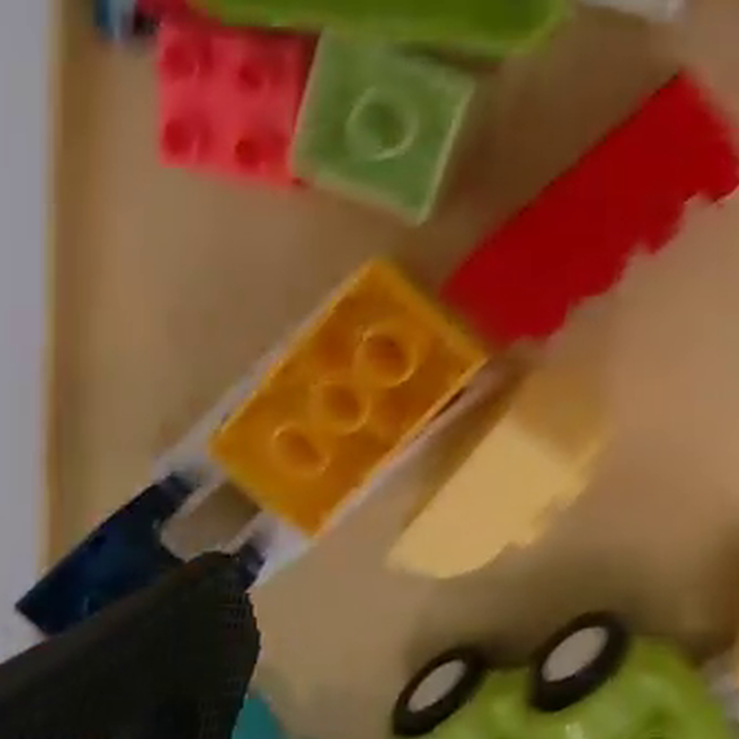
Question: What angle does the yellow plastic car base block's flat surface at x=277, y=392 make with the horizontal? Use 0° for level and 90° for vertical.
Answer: 5°

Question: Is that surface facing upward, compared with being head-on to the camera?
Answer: nope

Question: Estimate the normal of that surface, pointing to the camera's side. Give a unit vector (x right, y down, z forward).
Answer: (-0.35, 0.32, -0.88)

